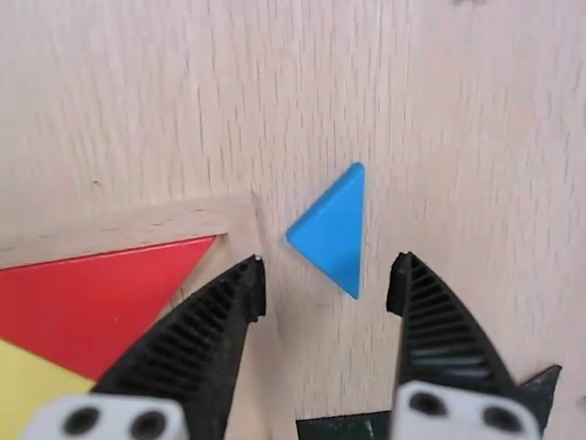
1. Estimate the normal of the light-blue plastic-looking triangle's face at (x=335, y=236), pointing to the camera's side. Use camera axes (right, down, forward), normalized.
x=0.19, y=0.35, z=-0.92
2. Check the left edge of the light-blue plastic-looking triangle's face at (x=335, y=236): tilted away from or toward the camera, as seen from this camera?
Toward the camera.
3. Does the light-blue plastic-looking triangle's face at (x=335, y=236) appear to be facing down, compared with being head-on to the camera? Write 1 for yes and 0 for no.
1
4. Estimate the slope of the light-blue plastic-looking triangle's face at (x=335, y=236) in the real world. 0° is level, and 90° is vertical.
3°.
